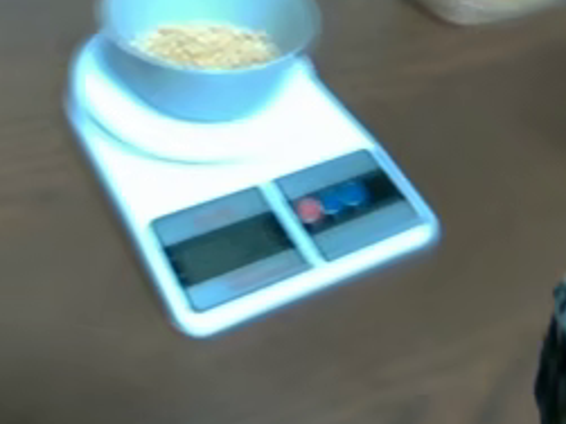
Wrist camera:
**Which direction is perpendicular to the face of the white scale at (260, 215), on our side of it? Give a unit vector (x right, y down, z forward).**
x=0.20, y=-0.59, z=-0.78

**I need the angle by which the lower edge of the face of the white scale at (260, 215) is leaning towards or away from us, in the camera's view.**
Towards us by 36°.

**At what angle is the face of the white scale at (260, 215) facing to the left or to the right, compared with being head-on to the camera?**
To the right by 13°.

